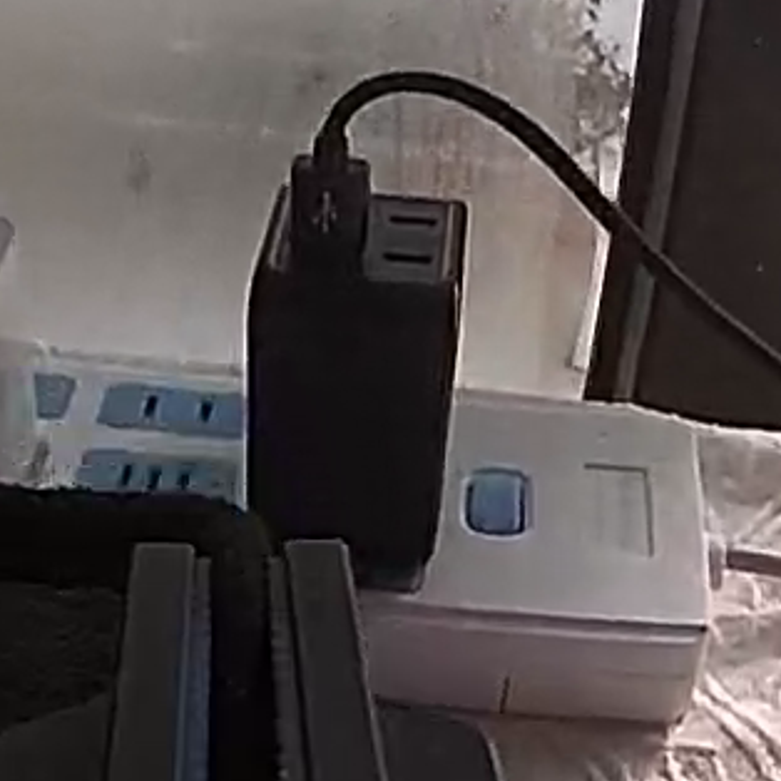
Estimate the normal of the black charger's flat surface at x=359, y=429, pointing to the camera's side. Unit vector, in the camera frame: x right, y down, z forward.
x=-0.04, y=0.60, z=-0.80
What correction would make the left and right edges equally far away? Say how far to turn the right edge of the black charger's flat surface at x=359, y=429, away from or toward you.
Turn it 4° away from me
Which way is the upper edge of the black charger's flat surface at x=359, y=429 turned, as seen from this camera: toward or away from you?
Toward
